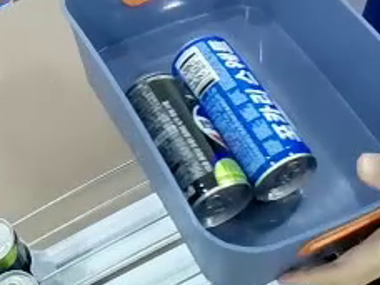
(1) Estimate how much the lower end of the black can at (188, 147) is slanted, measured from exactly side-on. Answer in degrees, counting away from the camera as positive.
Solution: -34
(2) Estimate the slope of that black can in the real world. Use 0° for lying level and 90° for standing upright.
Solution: 1°
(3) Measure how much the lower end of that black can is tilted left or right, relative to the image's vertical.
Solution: 33° right
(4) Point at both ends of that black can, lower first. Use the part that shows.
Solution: (232, 217) and (143, 77)
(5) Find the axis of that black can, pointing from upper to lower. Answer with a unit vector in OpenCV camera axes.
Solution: [0.44, 0.71, -0.55]
